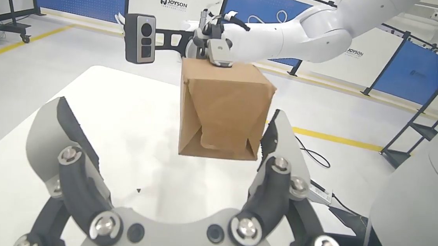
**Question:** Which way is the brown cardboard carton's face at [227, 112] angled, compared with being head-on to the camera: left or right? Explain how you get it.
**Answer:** Normal (right, down, forward): (0.12, 0.50, -0.86)
Result: right

